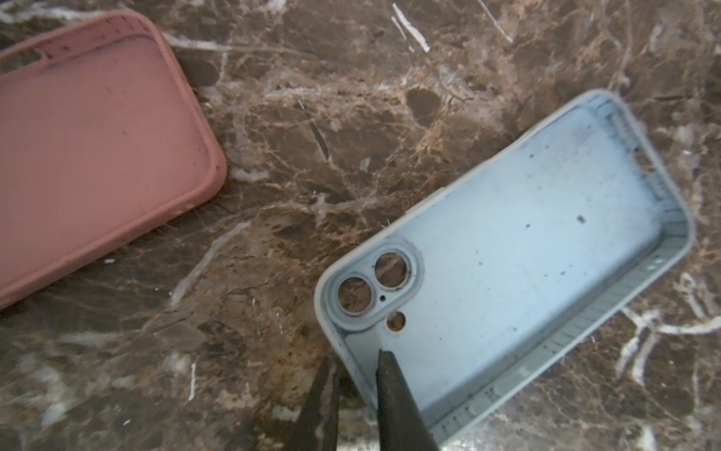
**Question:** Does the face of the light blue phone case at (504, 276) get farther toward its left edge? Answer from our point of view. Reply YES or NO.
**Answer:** NO

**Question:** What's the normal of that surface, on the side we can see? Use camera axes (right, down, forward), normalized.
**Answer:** (0.08, -0.10, -0.99)

